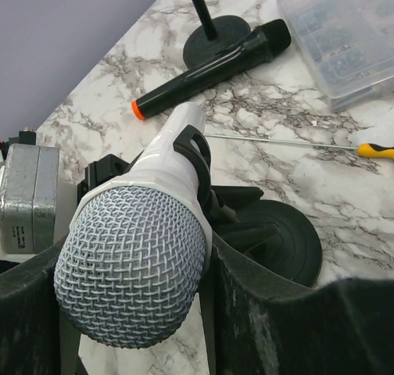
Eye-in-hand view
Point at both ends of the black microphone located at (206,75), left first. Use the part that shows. (134,113) and (288,32)
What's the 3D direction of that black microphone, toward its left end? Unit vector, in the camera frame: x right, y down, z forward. x=-0.90, y=0.35, z=0.26
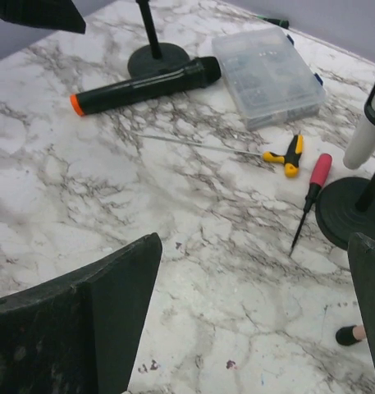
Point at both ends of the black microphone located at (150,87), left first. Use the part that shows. (73,108) and (220,68)
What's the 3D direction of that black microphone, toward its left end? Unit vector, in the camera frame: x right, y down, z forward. x=-0.94, y=0.33, z=0.04
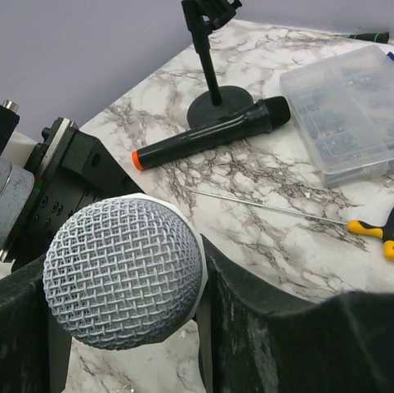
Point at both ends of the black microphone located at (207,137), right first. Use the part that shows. (289,109) and (133,162)
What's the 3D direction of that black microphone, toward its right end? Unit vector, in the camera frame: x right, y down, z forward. x=0.95, y=-0.27, z=-0.16
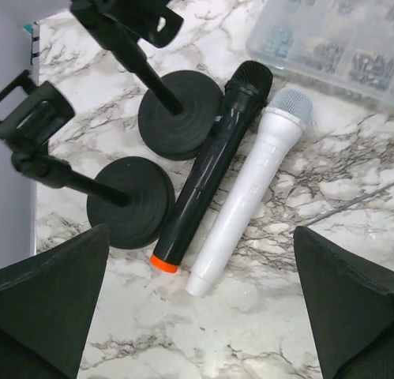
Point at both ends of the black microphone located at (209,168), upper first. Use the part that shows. (261,64) and (160,269)
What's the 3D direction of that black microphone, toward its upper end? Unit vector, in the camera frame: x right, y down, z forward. x=0.44, y=-0.90, z=-0.05
